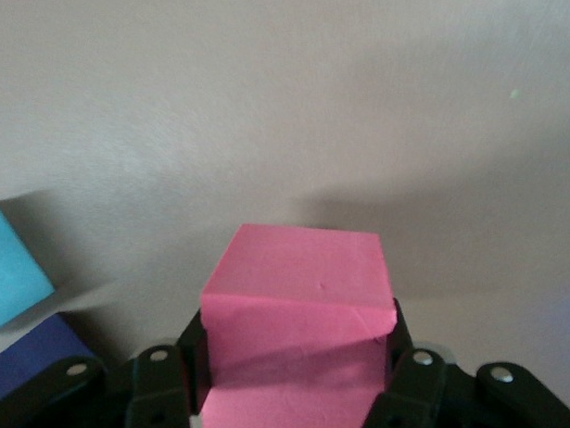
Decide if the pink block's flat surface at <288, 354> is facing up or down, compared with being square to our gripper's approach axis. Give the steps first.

Normal (right, down, forward): (-0.12, 0.38, -0.92)
Fingers: (0.10, -0.19, 0.98)
Result: Down.

